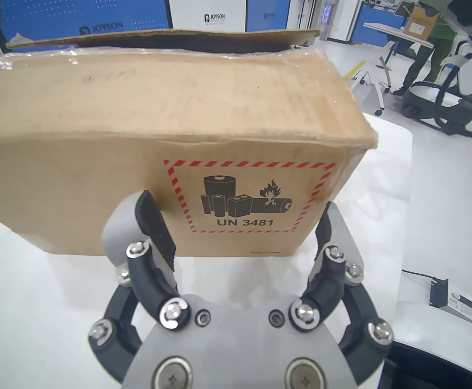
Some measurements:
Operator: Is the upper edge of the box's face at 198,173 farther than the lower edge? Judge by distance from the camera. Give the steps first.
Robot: Normal (right, down, forward): (0.01, 0.76, -0.65)
Result: no
